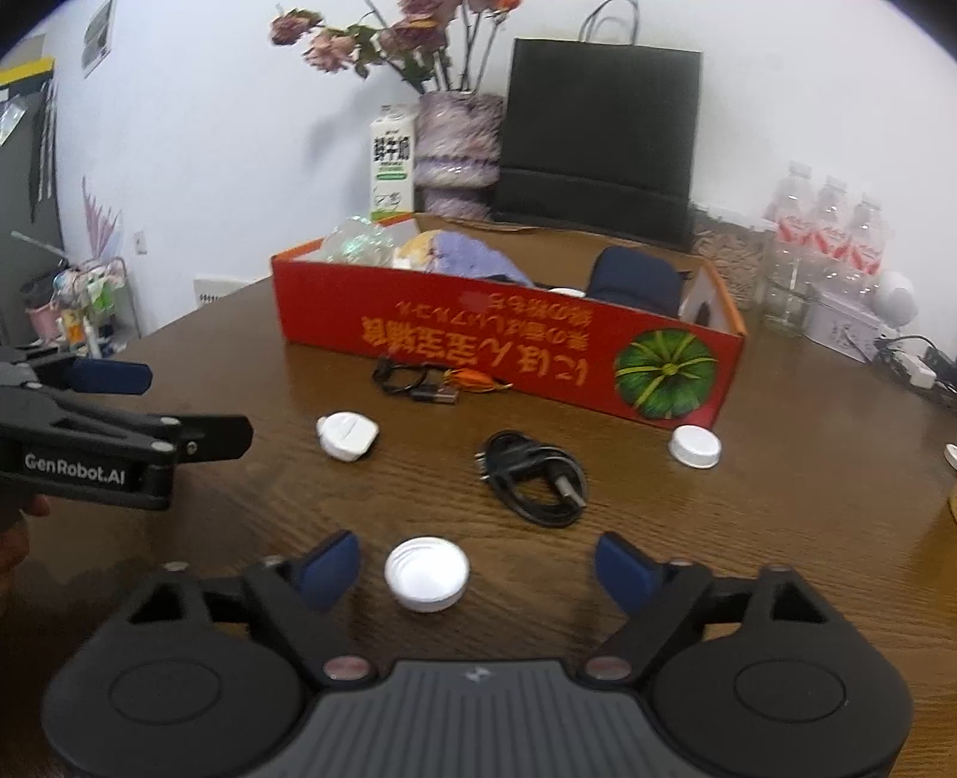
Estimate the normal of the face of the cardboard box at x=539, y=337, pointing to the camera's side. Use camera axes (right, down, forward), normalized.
[-0.37, 0.50, -0.78]
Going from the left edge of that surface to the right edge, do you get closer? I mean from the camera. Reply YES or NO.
YES
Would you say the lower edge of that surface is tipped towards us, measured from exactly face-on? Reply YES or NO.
NO
